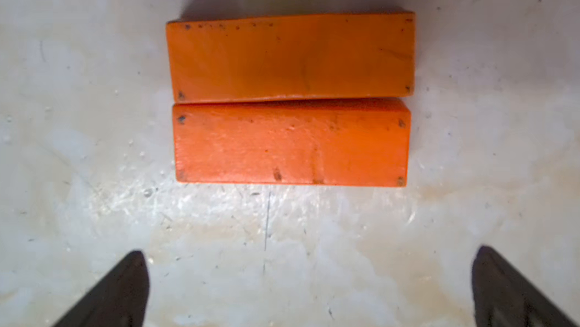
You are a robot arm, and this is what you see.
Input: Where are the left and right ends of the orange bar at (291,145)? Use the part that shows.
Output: (170,141) and (411,149)
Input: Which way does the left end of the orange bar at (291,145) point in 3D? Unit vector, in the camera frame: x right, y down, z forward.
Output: [-1.00, -0.03, 0.02]
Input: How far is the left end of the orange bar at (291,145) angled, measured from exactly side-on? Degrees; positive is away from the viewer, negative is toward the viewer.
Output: 1
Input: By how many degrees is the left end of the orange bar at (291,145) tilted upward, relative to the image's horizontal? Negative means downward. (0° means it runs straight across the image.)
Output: 2
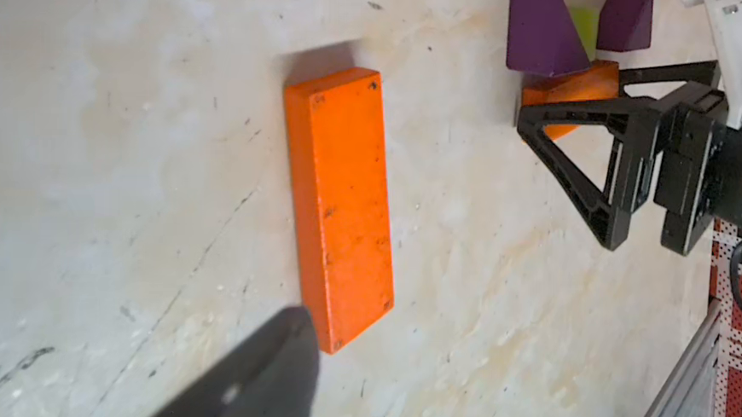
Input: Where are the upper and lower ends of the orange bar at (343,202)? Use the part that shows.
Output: (332,71) and (355,346)
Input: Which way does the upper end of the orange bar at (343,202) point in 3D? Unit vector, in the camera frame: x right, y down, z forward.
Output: [-0.12, -0.89, -0.45]
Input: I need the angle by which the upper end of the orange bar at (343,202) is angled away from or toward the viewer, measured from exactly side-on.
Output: 27 degrees toward
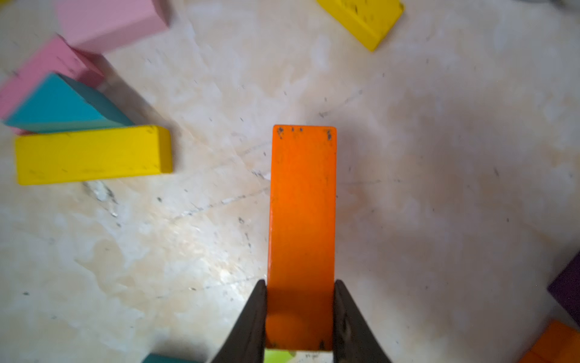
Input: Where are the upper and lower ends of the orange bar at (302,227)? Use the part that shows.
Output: (306,125) and (298,351)
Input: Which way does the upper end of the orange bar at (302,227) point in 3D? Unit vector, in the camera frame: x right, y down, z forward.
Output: [0.05, -0.99, 0.10]
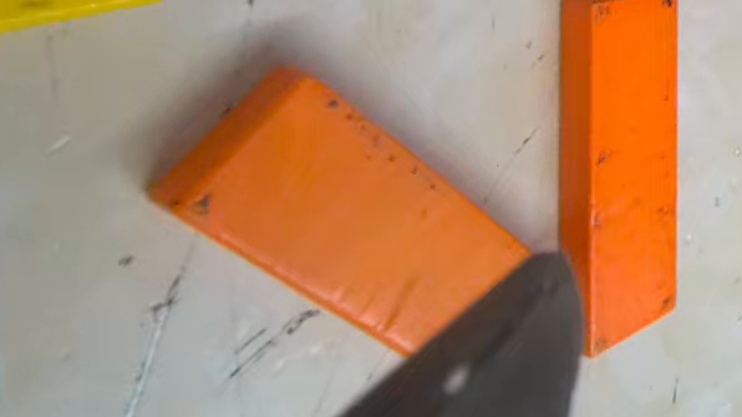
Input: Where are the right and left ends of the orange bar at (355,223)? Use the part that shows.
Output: (480,318) and (220,120)
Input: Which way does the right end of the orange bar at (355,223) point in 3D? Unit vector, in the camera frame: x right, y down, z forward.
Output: [0.65, 0.57, 0.51]
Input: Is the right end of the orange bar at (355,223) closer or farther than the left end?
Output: Farther
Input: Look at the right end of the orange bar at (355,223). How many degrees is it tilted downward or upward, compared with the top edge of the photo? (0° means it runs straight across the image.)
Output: 37 degrees down
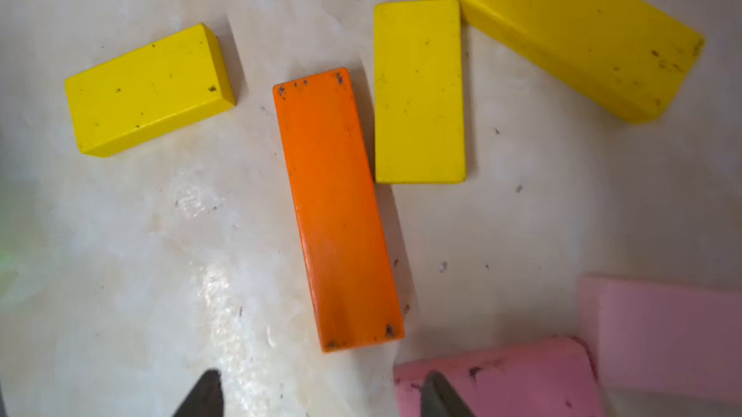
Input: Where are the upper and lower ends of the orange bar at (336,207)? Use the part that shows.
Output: (312,75) and (362,347)
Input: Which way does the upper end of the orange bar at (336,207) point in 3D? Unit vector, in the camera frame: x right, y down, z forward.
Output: [-0.20, -0.98, 0.03]
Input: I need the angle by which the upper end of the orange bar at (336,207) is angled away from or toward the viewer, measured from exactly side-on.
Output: 3 degrees away
